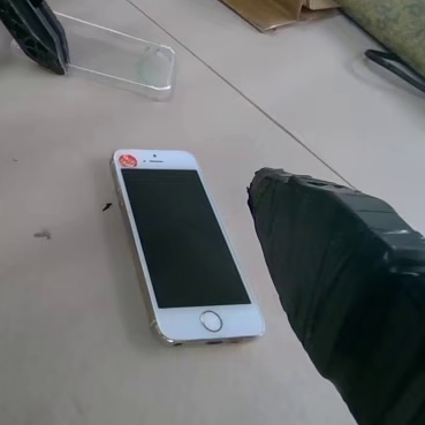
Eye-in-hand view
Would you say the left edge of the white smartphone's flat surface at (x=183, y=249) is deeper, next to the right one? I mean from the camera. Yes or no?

no

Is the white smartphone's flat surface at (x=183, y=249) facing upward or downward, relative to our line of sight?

upward

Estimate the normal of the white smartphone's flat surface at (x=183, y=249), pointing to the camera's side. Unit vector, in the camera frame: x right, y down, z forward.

[0.40, -0.58, -0.71]

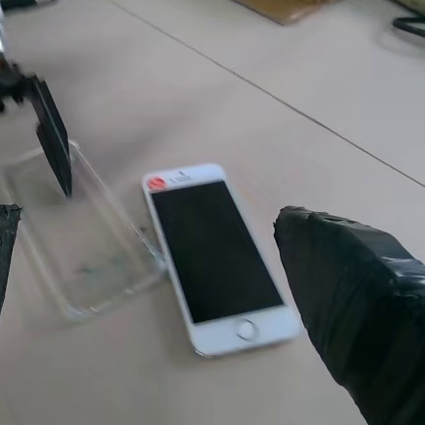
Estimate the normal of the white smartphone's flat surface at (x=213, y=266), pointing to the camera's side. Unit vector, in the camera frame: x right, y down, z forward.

[0.16, -0.58, -0.80]

